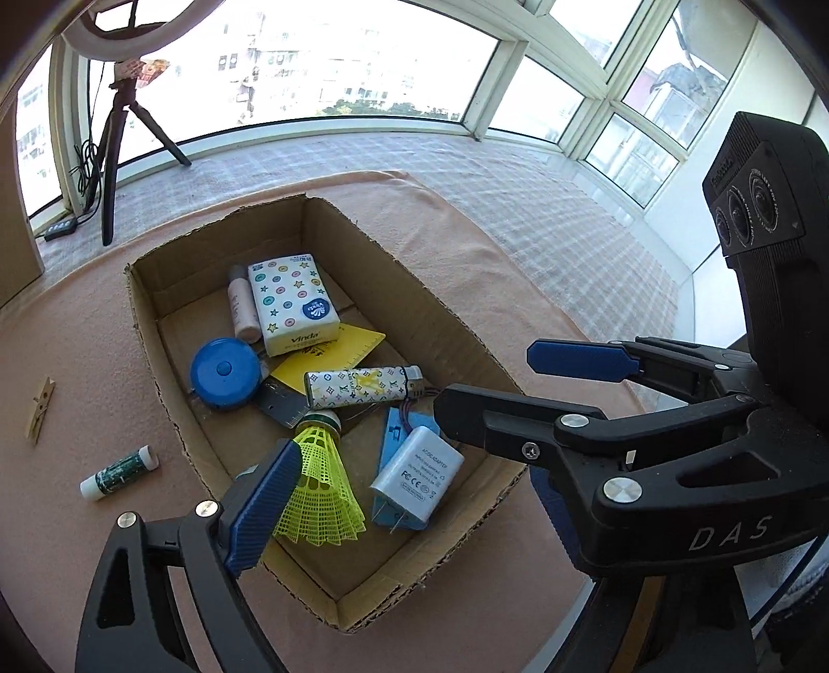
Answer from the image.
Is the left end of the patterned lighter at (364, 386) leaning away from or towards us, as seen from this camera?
towards
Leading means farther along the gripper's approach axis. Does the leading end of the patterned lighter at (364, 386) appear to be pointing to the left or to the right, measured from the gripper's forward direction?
right
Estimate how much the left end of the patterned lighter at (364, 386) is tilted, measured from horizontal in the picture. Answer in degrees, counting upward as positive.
-7
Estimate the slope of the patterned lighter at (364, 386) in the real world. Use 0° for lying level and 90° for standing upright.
12°
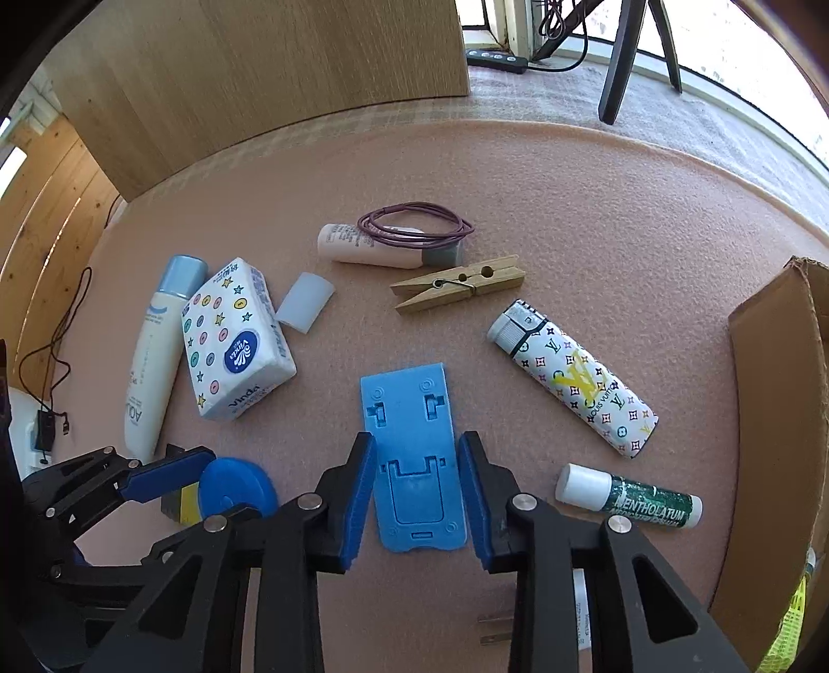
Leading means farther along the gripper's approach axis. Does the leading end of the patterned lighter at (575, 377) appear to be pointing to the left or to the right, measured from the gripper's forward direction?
left
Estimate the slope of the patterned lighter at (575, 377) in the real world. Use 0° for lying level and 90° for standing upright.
0°
